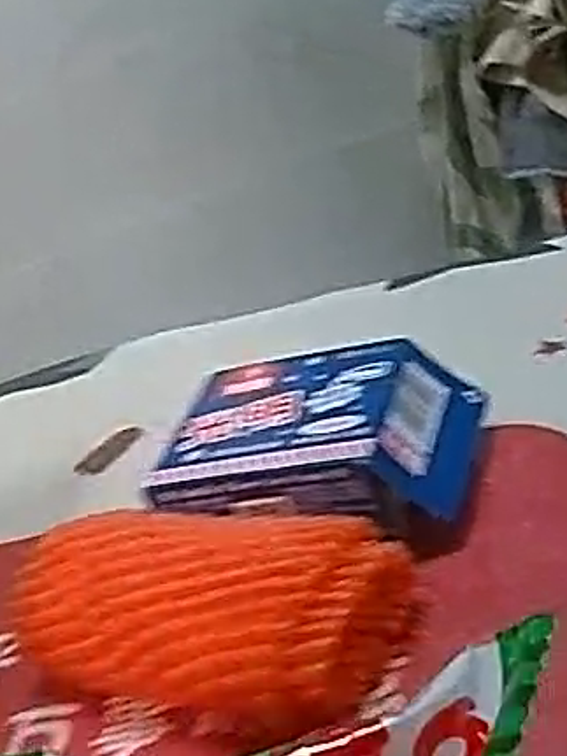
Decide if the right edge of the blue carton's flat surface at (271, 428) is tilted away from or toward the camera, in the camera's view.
toward

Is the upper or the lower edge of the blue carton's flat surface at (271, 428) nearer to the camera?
lower

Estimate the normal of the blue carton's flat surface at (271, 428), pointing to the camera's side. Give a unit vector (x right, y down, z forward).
(-0.35, -0.84, -0.42)

